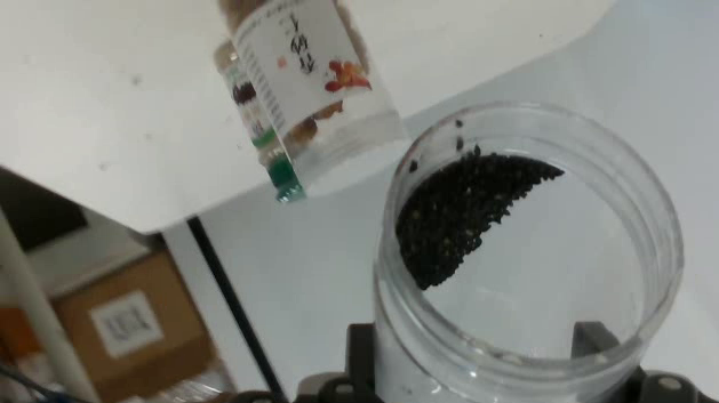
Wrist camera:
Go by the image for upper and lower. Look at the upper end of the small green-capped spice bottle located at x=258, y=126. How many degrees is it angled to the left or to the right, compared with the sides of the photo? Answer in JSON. {"direction": "left", "degrees": 25}
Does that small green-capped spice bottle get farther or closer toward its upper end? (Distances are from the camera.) farther
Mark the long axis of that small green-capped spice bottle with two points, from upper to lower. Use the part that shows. x=220, y=44 and x=294, y=202
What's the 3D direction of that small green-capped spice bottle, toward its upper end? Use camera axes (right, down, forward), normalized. (-0.42, -0.90, 0.09)
